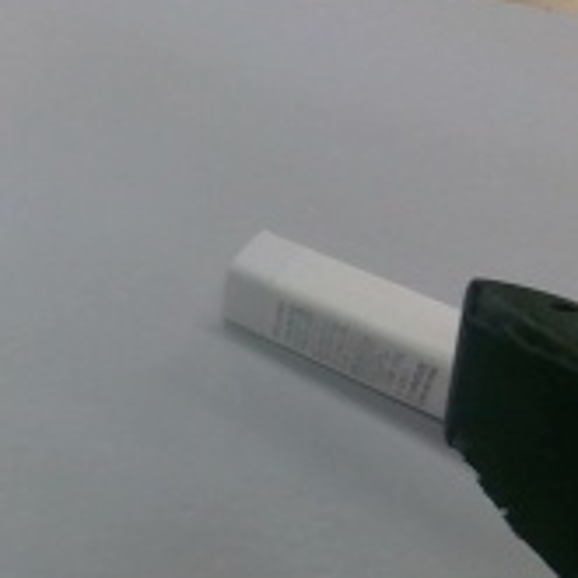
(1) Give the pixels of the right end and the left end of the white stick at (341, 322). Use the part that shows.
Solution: (465, 379) and (229, 271)
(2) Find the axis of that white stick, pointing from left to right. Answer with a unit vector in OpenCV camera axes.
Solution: (0.89, 0.41, -0.22)
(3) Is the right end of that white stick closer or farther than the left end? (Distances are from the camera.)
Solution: Closer
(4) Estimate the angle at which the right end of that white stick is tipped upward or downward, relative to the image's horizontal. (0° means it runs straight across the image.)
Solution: Downward by 25°
